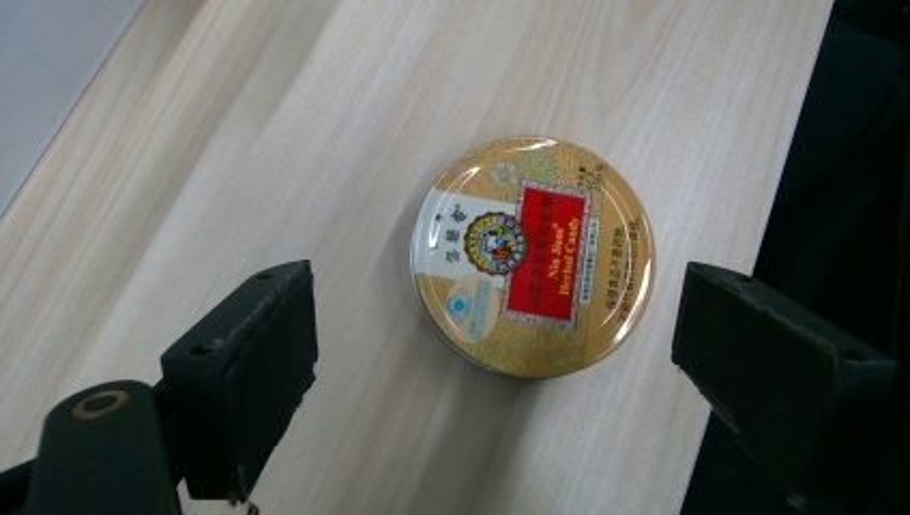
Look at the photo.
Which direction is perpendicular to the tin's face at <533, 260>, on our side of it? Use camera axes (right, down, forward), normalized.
(0.05, -0.18, -0.98)
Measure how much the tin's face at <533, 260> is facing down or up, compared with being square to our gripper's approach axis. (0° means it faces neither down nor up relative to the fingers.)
up by 28 degrees
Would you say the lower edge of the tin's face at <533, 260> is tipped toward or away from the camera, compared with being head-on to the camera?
toward
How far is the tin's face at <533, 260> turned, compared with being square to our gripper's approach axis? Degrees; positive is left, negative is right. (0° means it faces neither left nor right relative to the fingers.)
-3
